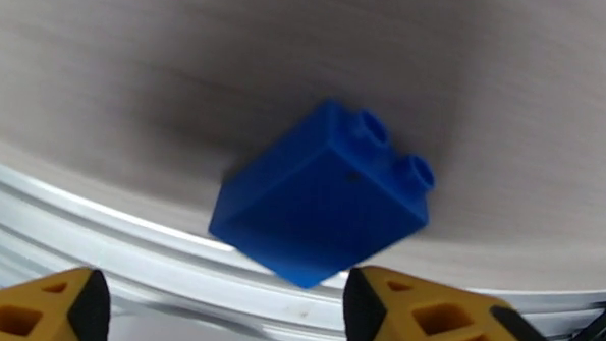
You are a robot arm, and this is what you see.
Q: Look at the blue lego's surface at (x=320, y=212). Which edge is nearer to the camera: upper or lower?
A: Upper.
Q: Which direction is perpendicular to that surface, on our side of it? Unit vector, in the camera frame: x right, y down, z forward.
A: x=-0.08, y=0.65, z=-0.76
